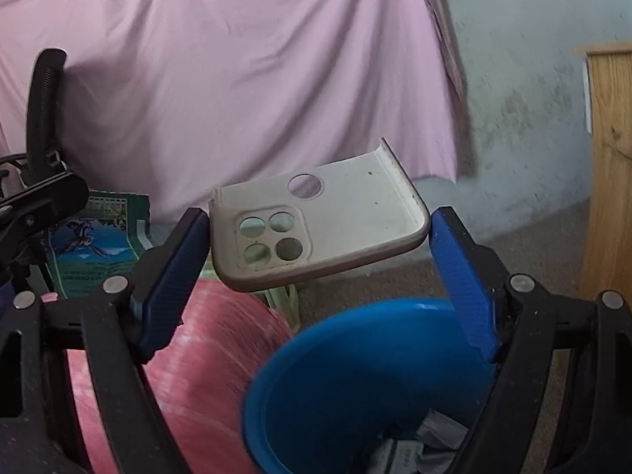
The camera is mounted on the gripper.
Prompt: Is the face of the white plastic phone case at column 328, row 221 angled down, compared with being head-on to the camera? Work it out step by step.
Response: Normal (right, down, forward): (-0.12, -0.53, -0.84)
Result: No.

